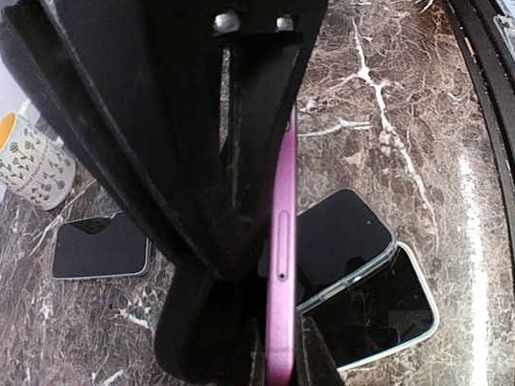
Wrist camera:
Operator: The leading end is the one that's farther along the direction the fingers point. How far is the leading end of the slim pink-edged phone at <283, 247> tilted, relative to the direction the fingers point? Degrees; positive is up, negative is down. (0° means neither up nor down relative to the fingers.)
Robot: 36
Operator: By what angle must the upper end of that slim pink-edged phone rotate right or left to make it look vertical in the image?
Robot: turn it 3 degrees left
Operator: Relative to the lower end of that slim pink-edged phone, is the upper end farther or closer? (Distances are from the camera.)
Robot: farther
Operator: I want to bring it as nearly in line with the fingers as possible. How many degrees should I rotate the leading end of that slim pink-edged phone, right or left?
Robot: turn it 5 degrees left
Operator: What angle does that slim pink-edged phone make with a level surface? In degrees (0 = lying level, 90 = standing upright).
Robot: 1 degree
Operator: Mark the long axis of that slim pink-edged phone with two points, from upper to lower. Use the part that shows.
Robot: <288, 108> and <276, 385>
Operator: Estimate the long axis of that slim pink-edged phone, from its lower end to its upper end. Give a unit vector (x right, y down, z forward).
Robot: x=0.08, y=-0.91, z=0.40
